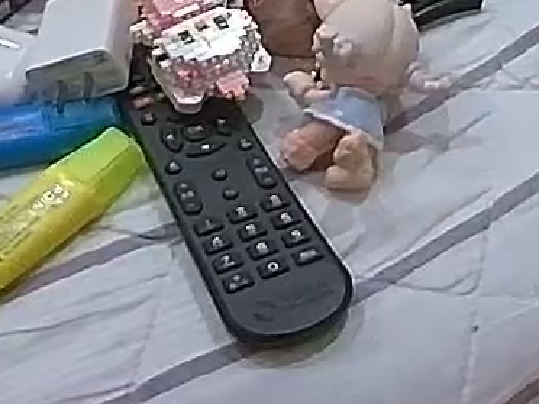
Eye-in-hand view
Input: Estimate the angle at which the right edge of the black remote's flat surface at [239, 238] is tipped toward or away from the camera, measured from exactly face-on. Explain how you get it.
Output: Normal (right, down, forward): x=-0.04, y=-0.59, z=-0.81
Result: 4 deg toward.
